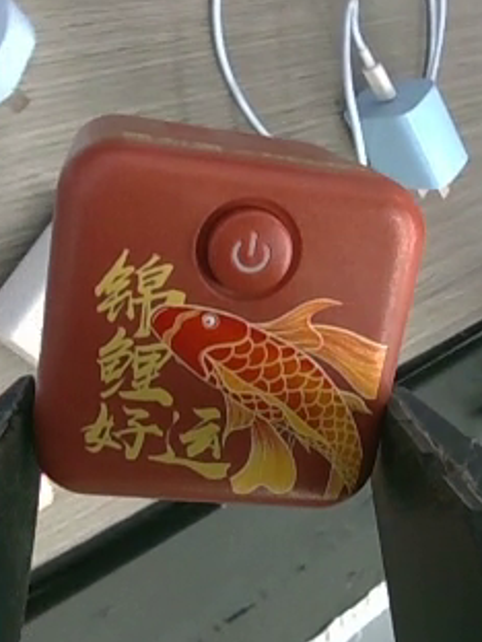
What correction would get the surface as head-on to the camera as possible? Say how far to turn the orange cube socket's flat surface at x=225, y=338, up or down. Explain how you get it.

Normal (right, down, forward): x=0.14, y=0.25, z=-0.96
Result: turn it 16 degrees up

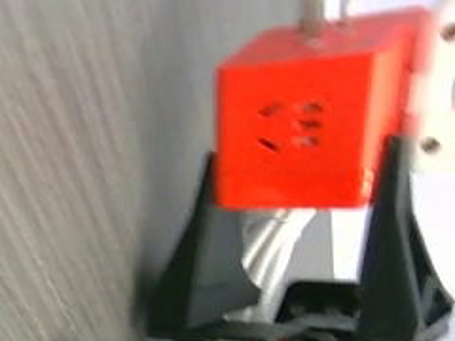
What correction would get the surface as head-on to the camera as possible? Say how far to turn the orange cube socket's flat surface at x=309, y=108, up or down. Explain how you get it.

Normal (right, down, forward): x=-0.32, y=0.24, z=-0.92
Result: turn it 11 degrees up

